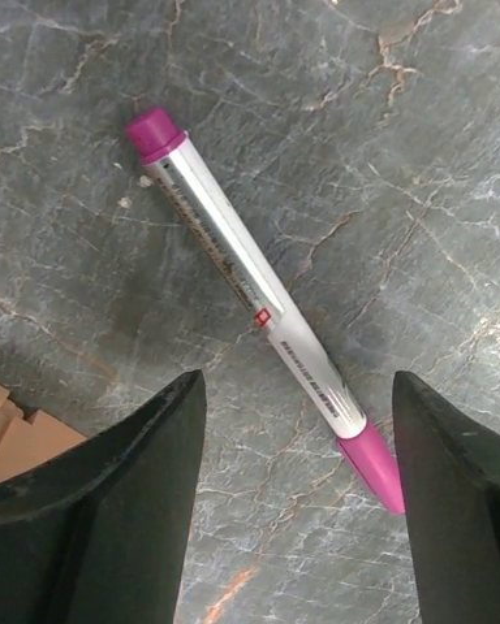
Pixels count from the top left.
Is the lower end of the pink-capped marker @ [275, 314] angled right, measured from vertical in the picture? yes
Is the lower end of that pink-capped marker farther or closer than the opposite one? farther
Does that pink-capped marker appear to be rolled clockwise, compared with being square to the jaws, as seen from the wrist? no
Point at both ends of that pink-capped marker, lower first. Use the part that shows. [405, 509] and [141, 114]
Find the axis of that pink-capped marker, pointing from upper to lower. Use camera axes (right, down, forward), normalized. (0.50, 0.71, 0.50)
